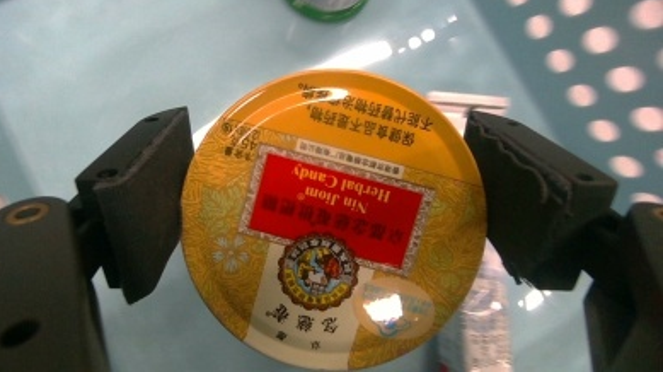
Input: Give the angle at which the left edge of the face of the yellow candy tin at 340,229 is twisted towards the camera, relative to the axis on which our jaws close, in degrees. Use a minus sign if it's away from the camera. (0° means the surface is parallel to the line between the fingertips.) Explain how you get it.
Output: Normal (right, down, forward): [0.10, -0.02, -0.99]
Line between the fingertips: [1.00, 0.00, 0.08]
Result: 1
